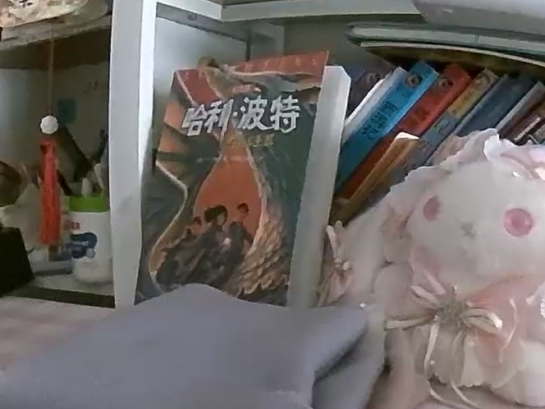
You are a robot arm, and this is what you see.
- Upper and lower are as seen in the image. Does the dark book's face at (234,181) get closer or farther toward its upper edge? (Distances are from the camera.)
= Farther.
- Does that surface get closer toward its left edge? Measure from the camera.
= No.
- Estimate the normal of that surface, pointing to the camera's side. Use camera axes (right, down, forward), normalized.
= x=-0.59, y=-0.20, z=-0.78
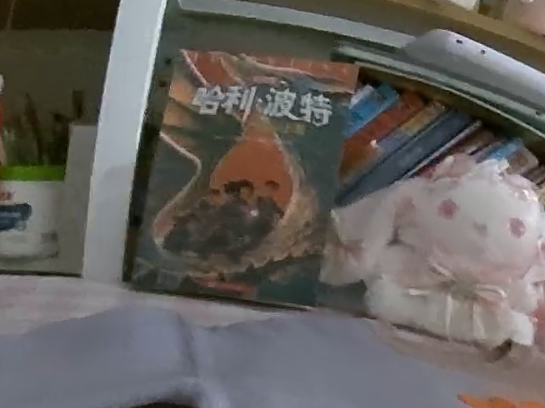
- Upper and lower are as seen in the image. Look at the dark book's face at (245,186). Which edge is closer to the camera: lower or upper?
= Lower.
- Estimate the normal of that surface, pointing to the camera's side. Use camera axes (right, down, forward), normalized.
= x=-0.11, y=-0.22, z=-0.97
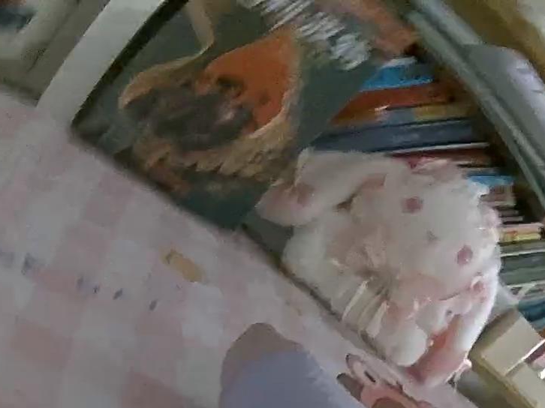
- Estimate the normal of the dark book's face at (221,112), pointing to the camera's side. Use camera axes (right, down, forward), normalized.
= x=0.04, y=-0.07, z=-1.00
